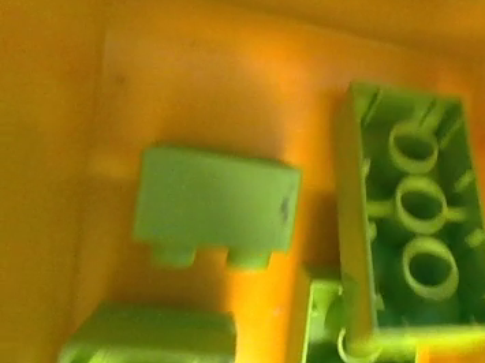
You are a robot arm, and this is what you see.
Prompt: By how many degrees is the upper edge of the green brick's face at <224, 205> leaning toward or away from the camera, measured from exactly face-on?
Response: Toward the camera by 3 deg.

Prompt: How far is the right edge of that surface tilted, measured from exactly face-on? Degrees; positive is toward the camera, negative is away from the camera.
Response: -4

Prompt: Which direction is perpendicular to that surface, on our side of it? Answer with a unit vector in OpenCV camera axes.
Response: [0.10, 0.01, -0.99]

